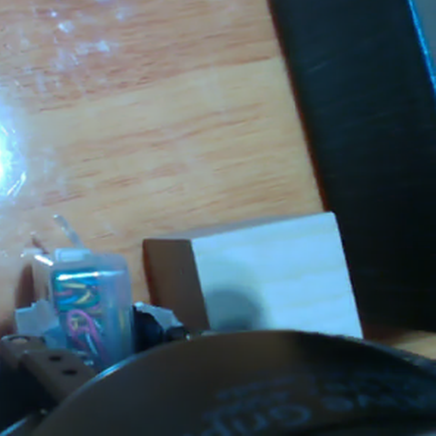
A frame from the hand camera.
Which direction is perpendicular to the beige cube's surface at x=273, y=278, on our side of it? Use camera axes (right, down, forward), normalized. x=0.39, y=-0.04, z=-0.92
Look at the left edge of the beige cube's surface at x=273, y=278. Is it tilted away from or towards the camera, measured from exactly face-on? Towards
